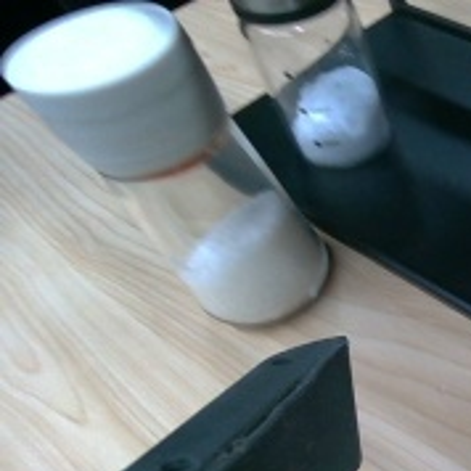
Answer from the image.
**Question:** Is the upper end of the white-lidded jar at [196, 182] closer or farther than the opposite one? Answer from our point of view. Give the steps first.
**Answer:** Ends: upper [69, 15]; lower [292, 312]
Axis, lower to upper (right, down, forward): (-0.43, -0.67, -0.60)
Result: Closer.

